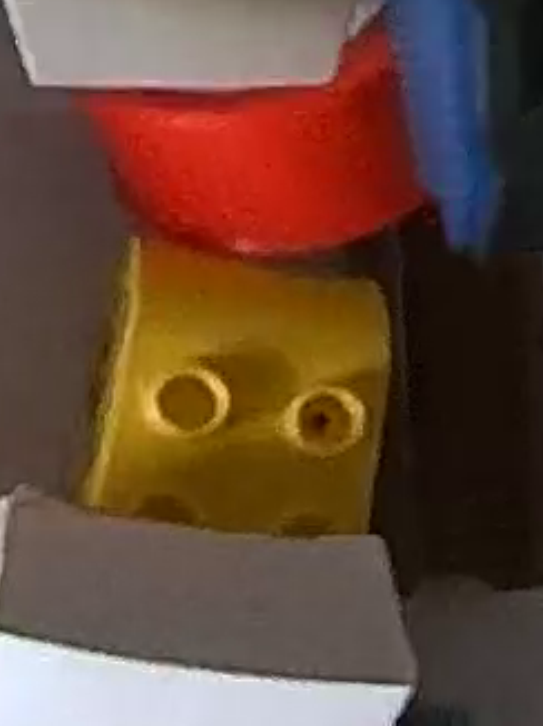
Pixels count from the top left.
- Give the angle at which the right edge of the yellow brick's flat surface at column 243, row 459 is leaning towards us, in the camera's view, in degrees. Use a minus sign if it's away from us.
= -6
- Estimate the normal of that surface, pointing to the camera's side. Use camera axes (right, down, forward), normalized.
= (0.13, -0.12, -0.98)
